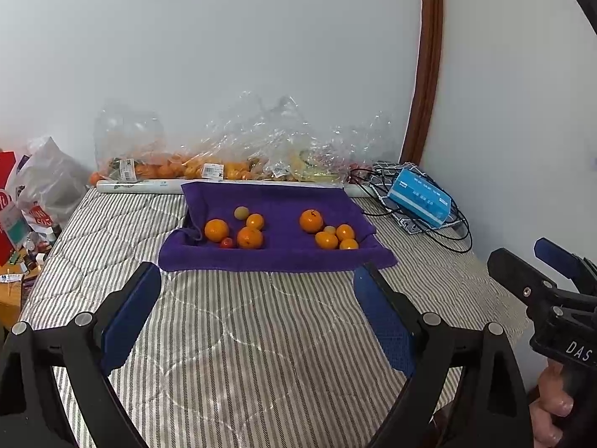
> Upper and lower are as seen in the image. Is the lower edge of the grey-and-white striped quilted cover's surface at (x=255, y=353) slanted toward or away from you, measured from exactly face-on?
Toward.
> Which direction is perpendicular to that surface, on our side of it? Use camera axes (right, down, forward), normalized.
x=0.16, y=-0.80, z=-0.57
